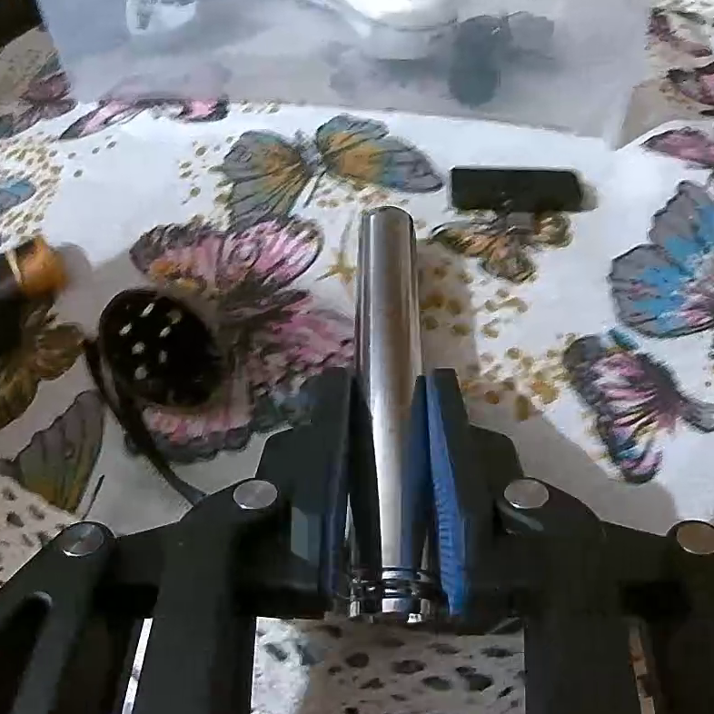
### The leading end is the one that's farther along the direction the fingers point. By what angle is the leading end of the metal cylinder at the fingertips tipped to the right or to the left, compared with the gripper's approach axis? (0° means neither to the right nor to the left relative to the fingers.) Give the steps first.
Ends: upper (x=386, y=206); lower (x=395, y=621)
Axis, lower to upper (right, down, forward): (0.02, -0.83, 0.56)
Fingers: (0.04, -0.43, 0.90)
Result: 1° to the left

